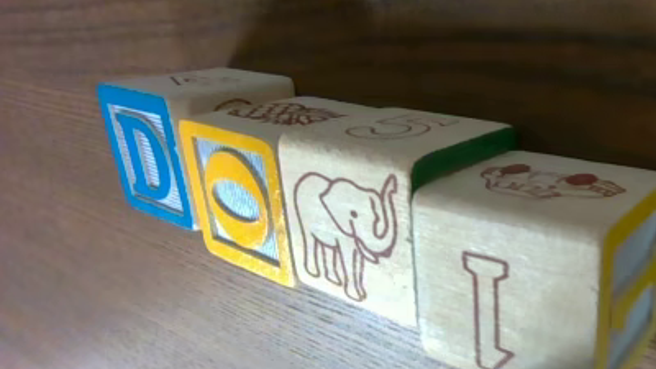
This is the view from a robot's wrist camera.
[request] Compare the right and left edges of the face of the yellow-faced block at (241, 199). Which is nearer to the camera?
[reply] The right edge
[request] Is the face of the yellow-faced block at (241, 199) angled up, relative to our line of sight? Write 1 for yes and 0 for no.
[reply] 0
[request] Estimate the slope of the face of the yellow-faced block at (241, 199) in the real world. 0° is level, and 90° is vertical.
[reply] 1 degree
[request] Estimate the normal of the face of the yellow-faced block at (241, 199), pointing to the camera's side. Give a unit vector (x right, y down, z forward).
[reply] [-0.76, 0.27, -0.59]
